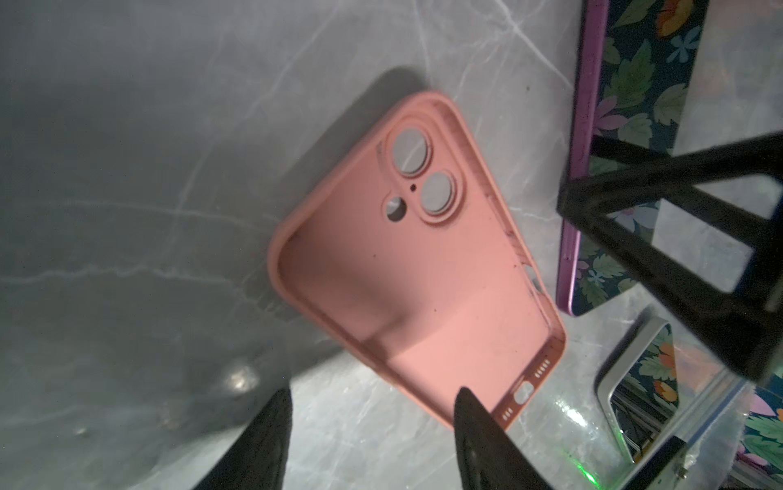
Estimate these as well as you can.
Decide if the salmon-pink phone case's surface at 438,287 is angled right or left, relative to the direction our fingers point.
right
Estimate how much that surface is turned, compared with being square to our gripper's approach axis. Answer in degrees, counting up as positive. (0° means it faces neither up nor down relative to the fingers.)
9
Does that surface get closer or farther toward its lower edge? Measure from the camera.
farther
